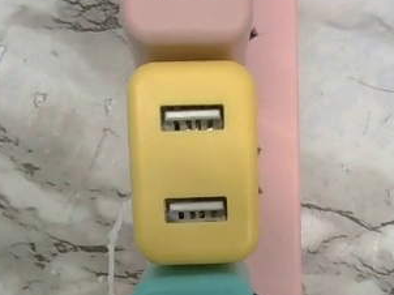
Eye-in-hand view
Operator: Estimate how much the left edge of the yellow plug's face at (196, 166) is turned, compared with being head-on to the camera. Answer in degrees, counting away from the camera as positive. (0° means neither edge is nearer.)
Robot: 0
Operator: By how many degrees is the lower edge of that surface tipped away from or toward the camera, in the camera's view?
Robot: toward the camera by 3°
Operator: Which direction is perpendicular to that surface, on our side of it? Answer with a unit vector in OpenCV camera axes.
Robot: [0.00, -0.08, -1.00]
